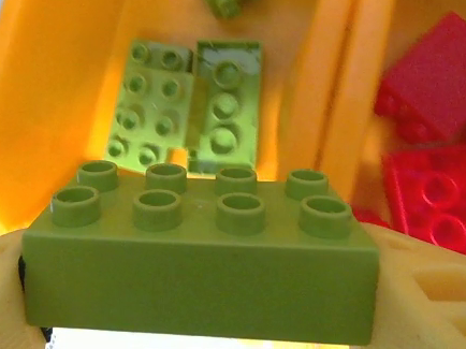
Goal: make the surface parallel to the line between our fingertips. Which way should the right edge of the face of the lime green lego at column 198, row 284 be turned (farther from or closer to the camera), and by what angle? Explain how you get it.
Normal (right, down, forward): [0.04, 0.35, -0.94]
Line between the fingertips: [0.99, -0.03, 0.10]
Result: Turn it farther from the camera by 4 deg.
